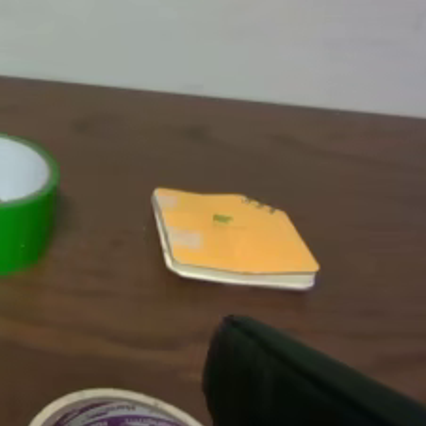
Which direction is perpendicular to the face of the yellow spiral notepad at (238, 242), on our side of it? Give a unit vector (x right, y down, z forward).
x=0.21, y=-0.81, z=-0.55
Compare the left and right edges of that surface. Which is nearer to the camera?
The left edge
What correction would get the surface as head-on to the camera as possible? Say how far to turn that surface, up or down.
Turn it 54° down
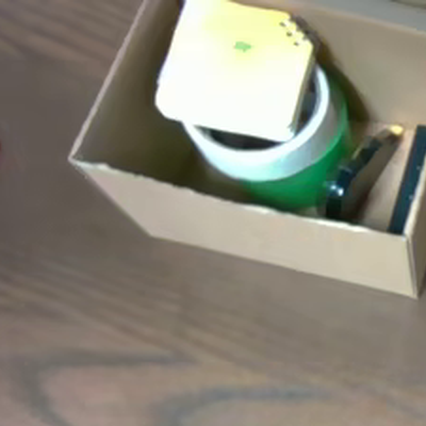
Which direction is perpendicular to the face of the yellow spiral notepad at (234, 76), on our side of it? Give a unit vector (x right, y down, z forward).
x=-0.31, y=-0.37, z=-0.88
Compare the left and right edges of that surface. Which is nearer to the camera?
The right edge
